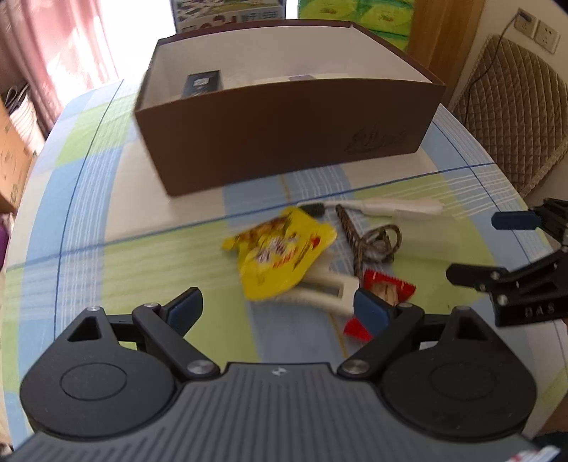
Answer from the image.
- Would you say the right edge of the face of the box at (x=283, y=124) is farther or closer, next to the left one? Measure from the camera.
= farther
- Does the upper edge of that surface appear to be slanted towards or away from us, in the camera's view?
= towards
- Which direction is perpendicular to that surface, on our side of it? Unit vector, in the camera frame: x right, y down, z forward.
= [0.28, 0.84, -0.47]
